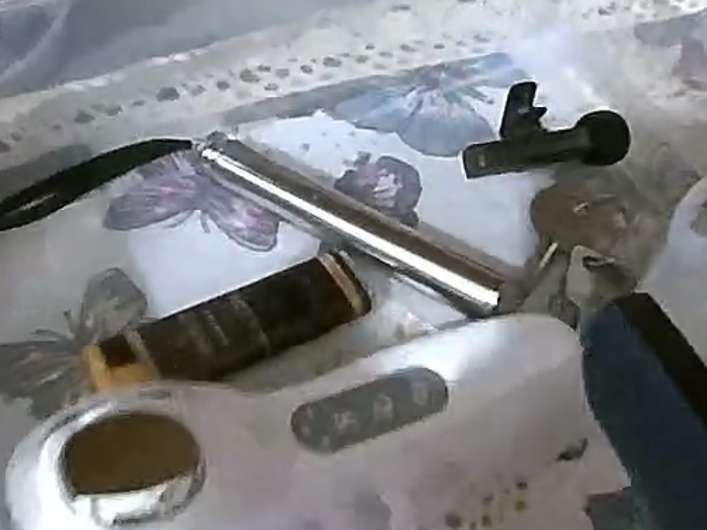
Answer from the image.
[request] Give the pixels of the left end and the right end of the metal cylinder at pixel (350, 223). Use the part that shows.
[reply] (198, 145) and (503, 298)
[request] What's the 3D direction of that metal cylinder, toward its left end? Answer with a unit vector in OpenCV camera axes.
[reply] [-0.86, -0.45, 0.24]
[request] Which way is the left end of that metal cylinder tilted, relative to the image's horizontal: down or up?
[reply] Up.
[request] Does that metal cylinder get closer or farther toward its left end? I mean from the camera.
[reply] Farther.
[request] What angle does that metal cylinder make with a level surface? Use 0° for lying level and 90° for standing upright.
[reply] 1°.
